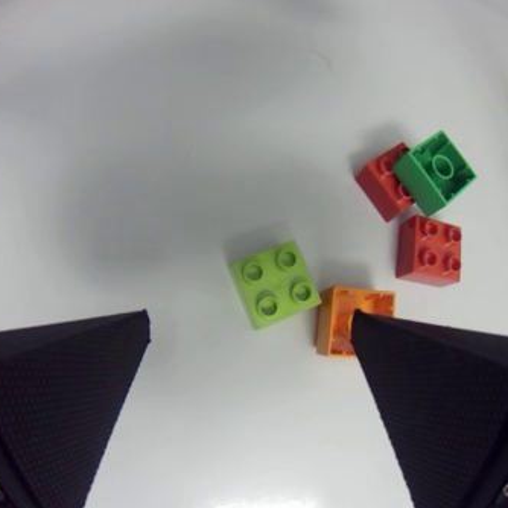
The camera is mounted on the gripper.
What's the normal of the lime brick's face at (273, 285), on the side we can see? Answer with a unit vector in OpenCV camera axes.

[0.09, -0.23, -0.97]

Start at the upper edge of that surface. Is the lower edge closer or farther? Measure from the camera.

closer

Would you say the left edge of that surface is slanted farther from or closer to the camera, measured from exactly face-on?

closer to the camera

